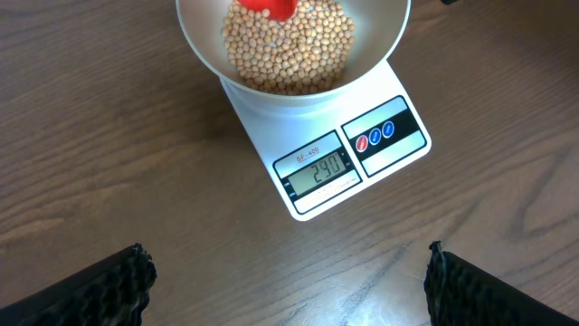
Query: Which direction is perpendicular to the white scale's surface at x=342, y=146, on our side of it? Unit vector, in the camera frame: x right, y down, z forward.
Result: (0.04, -0.07, -1.00)
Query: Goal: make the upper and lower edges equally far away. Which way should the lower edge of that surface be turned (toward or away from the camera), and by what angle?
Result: Turn it 7° away from the camera.
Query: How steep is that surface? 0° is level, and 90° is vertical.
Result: 6°.
